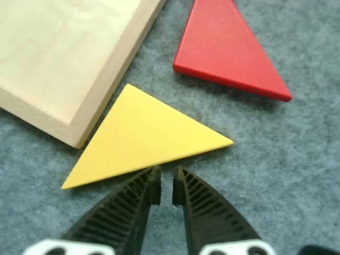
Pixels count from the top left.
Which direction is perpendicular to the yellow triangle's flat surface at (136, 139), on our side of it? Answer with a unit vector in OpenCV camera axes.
(-0.07, -0.18, -0.98)
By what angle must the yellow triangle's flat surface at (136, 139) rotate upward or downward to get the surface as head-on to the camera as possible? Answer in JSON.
{"turn": "down", "degrees": 8}
